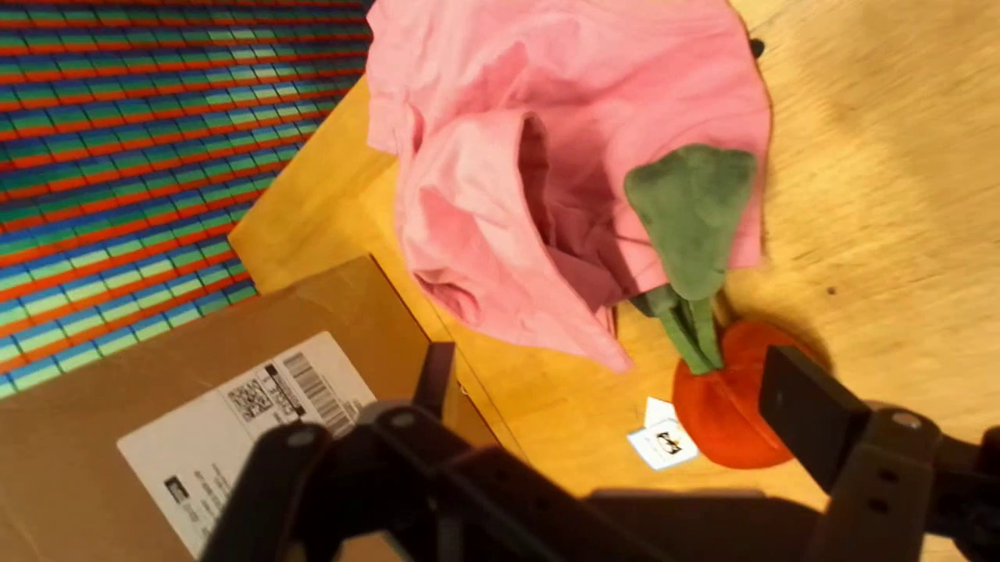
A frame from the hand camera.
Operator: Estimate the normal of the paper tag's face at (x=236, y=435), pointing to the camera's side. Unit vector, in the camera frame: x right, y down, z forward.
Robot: x=0.61, y=-0.48, z=-0.63
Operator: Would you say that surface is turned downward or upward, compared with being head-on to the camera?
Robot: up
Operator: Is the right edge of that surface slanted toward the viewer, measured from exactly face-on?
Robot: no
